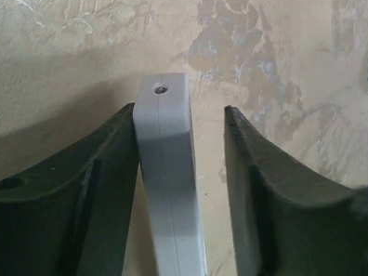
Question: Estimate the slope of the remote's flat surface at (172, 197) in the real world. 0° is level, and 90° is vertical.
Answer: 48 degrees

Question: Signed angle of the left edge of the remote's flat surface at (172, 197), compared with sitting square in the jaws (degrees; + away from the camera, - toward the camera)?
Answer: -4

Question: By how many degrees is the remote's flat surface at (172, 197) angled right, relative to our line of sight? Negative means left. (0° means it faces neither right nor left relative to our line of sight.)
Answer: 2

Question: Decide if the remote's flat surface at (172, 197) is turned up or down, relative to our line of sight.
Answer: down

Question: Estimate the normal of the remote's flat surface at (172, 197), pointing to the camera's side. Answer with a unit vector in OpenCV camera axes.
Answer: [0.05, 0.56, -0.82]

